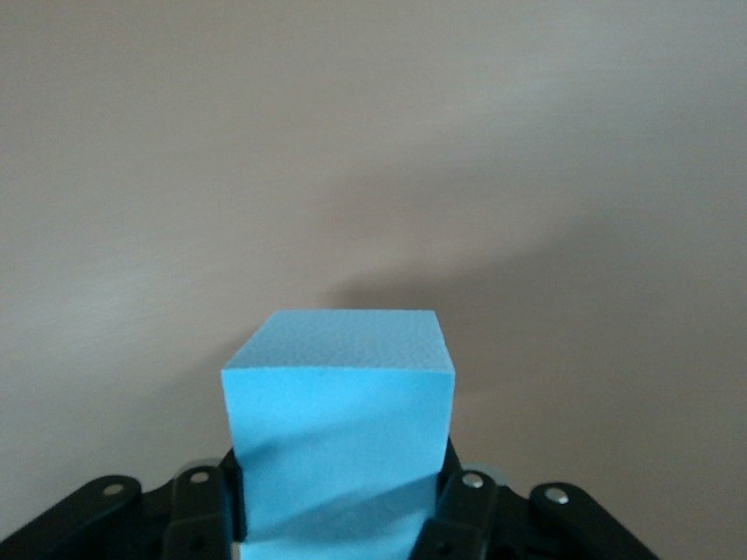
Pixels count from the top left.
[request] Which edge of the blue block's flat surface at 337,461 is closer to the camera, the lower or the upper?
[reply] Upper.
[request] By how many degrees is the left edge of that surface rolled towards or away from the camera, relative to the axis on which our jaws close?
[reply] 0 degrees.
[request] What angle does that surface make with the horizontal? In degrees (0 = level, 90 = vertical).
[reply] 12 degrees.
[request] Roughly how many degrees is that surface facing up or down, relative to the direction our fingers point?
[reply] 11 degrees down.
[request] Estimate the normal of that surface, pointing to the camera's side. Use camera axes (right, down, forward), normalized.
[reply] (-0.01, 0.27, -0.96)
